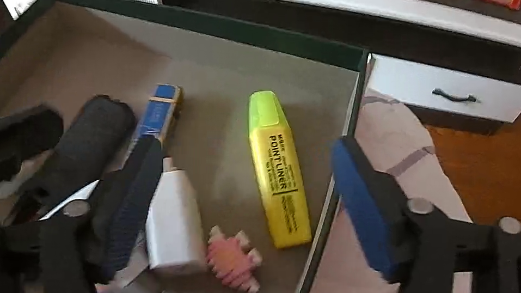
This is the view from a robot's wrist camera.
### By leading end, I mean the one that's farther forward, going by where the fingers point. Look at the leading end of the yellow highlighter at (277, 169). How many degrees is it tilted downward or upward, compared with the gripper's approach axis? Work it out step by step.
Ends: upper (259, 90); lower (294, 247)
Axis, lower to upper (right, down, forward): [-0.19, -0.90, 0.39]
Fingers: [-0.04, -0.50, 0.87]
Result: 36° up

